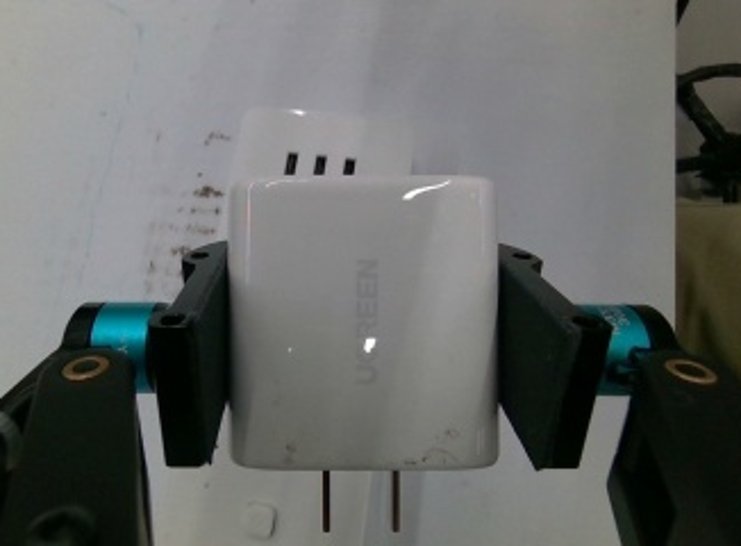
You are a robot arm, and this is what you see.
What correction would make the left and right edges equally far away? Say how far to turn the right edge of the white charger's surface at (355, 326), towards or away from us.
turn it towards us by 3 deg
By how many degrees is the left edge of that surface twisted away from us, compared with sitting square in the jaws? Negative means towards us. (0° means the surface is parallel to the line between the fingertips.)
2
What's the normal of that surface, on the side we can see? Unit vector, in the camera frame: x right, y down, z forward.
[0.08, -0.06, -0.99]
